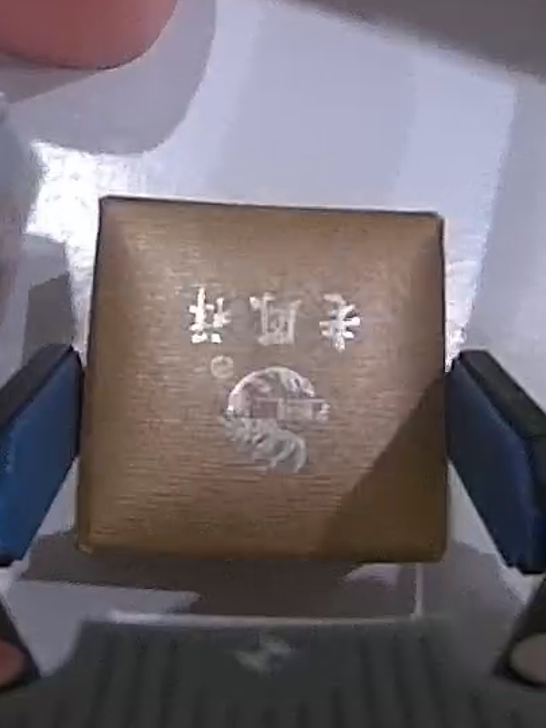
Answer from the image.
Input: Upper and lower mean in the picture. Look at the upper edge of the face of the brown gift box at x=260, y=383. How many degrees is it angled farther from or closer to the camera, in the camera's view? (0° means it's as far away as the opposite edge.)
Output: Farther by 8 deg
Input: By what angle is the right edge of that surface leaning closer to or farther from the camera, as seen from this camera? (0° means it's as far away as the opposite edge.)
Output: Farther by 4 deg
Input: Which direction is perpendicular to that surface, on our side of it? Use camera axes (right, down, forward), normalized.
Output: (0.08, -0.16, -0.98)
